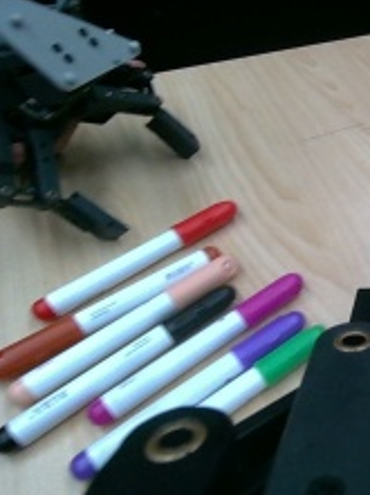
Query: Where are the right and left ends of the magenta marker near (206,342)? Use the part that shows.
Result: (300,278) and (90,419)
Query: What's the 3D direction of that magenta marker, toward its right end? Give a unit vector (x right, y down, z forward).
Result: (0.85, -0.51, 0.17)
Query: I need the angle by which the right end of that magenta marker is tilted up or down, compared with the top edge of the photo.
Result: 34° up
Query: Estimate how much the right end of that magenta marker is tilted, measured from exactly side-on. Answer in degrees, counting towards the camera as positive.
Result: -6
